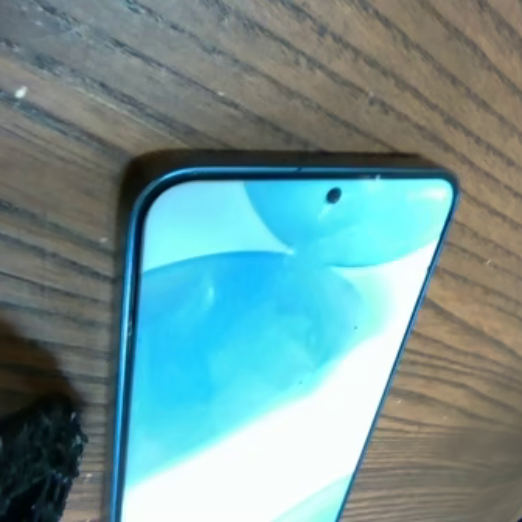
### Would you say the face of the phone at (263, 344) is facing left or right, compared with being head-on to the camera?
Right.

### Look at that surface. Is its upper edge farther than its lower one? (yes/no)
No.

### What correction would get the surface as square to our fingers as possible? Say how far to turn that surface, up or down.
Turn it up by 8 deg.

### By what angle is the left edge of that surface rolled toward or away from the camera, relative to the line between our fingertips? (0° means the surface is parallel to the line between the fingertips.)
Toward by 33 deg.

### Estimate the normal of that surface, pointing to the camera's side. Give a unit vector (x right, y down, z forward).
x=0.45, y=0.50, z=-0.74

